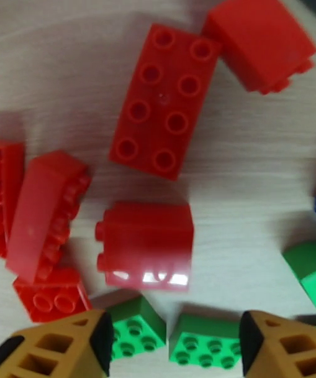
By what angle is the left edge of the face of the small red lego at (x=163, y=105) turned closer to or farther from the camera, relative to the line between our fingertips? Closer by 1°.
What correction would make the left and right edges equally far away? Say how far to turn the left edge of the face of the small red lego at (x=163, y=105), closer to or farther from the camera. Turn it closer to the camera by 1°.
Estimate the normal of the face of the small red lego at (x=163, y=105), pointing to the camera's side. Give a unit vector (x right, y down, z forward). (-0.04, 0.26, -0.96)
